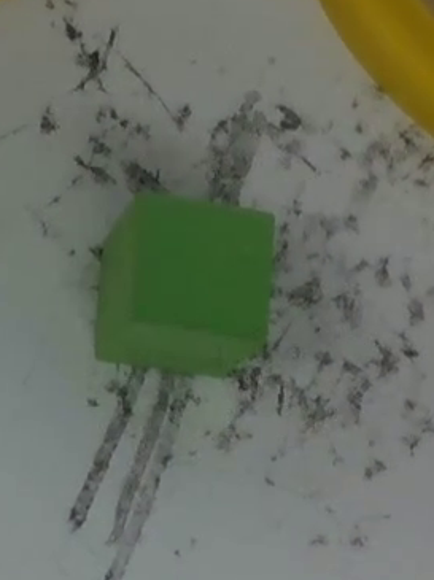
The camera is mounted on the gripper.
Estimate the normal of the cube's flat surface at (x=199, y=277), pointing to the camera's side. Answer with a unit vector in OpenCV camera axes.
x=0.27, y=-0.28, z=-0.92
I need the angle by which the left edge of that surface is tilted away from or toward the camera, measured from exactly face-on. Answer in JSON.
{"direction": "toward", "degrees": 16}
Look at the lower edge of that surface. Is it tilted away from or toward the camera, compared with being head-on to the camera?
toward
